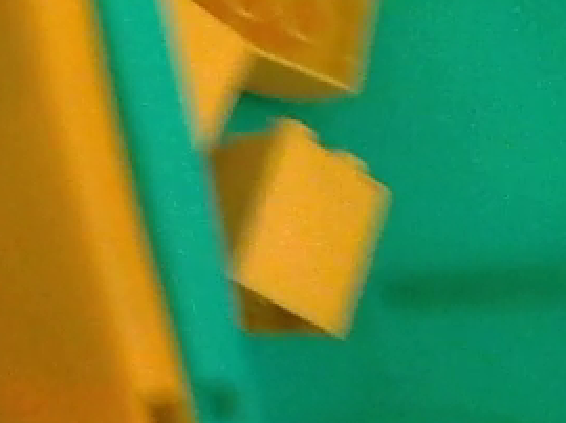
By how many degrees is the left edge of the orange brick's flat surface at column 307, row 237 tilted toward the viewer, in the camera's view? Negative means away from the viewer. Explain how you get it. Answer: Normal (right, down, forward): x=0.67, y=-0.13, z=-0.73
Result: 43
